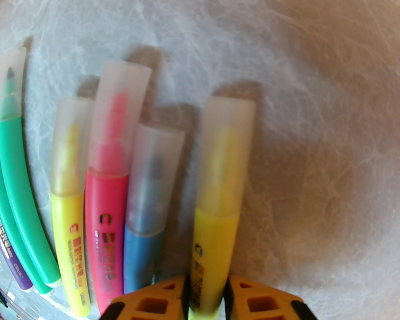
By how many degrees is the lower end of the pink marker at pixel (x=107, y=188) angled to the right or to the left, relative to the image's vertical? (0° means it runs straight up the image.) 5° left
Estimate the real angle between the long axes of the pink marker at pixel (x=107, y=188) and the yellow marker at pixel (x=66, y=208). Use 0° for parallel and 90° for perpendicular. 2°
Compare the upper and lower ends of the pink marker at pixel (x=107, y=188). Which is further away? lower
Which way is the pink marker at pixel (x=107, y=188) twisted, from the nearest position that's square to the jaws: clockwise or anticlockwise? clockwise
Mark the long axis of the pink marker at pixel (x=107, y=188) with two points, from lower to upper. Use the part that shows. (x=109, y=313) and (x=130, y=63)
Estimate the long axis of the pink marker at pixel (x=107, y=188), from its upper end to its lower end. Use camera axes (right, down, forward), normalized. (-0.22, 0.96, 0.16)
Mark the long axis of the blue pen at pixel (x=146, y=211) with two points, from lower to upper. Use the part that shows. (x=138, y=296) and (x=161, y=126)
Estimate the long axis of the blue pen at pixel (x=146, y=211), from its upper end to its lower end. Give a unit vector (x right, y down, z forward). (-0.21, 0.97, 0.11)
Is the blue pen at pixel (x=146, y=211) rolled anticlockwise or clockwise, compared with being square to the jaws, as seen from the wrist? clockwise
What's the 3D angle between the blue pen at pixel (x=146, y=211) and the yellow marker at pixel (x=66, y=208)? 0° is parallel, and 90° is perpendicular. 5°
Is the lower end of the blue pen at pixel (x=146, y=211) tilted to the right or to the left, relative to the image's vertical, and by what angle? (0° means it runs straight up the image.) 8° left
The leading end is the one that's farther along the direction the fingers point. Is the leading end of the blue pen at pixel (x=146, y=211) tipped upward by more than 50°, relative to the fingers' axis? yes
